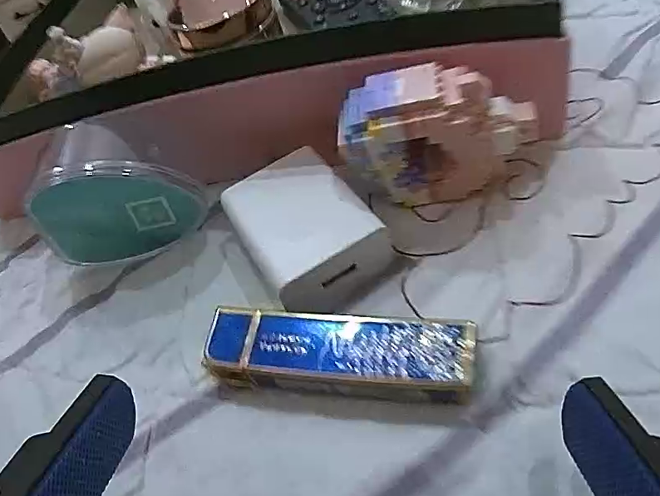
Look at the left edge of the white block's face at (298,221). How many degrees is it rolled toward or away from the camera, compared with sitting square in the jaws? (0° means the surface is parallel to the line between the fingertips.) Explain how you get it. Normal (right, down, forward): x=-0.22, y=-0.57, z=-0.79
Line between the fingertips: x=1.00, y=0.00, z=-0.03
Result: away from the camera by 11°
